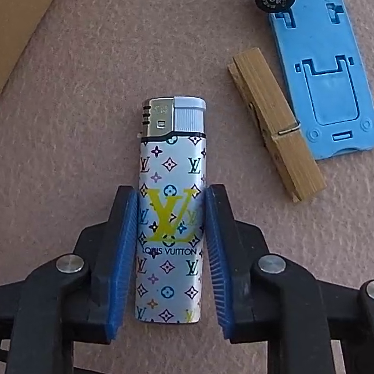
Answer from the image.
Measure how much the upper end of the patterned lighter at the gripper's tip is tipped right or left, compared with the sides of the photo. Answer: Right by 1 degree
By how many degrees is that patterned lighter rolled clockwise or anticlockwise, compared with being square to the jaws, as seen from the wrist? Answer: Clockwise by 1 degree
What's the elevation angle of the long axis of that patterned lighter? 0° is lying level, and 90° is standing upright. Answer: 4 degrees
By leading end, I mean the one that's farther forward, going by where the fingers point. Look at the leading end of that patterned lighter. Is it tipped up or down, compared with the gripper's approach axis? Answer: Up
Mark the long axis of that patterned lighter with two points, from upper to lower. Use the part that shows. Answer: (173, 96) and (167, 323)
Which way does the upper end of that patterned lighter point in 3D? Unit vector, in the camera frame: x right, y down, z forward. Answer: [0.02, -1.00, 0.00]
